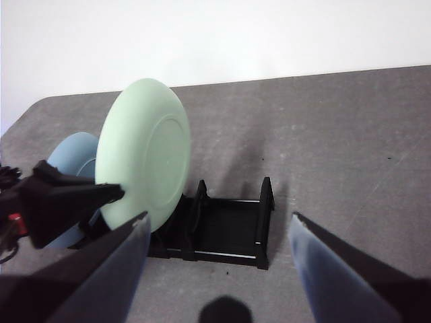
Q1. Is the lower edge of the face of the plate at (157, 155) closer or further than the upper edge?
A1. Further.

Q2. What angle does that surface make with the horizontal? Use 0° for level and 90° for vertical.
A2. 86°.

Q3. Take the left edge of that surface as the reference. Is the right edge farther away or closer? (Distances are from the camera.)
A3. Farther away.

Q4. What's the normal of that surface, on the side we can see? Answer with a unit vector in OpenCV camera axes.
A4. x=0.93, y=0.14, z=-0.34

